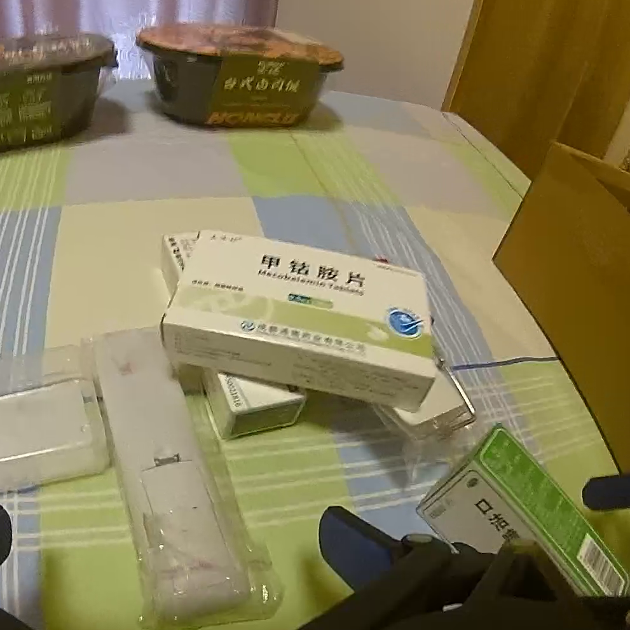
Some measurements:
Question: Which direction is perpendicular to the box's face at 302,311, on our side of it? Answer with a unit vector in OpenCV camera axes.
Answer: [0.19, -0.69, -0.69]

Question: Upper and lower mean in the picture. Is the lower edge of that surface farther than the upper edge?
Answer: No

